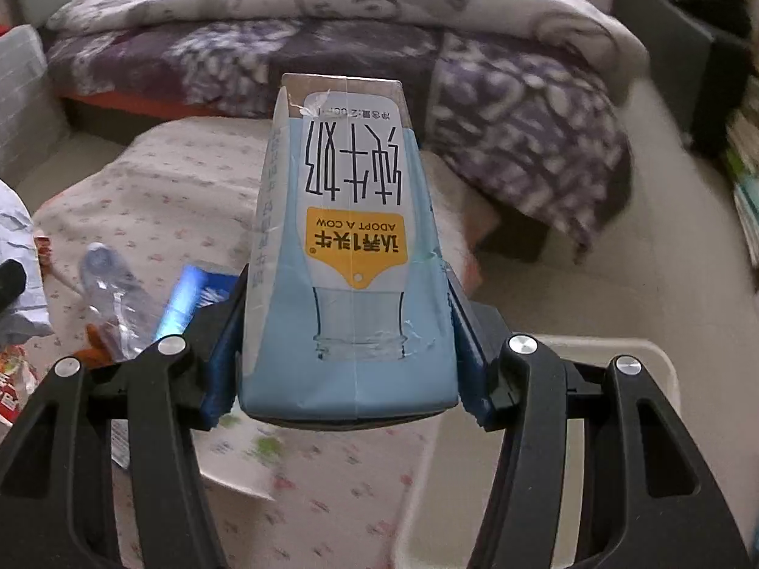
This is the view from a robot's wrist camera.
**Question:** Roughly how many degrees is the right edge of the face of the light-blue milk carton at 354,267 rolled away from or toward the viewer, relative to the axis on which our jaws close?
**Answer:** 6 degrees away from the viewer

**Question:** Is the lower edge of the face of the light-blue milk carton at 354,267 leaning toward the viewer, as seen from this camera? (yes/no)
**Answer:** yes

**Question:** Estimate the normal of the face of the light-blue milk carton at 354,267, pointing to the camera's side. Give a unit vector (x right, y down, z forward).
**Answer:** (0.18, -0.35, -0.92)

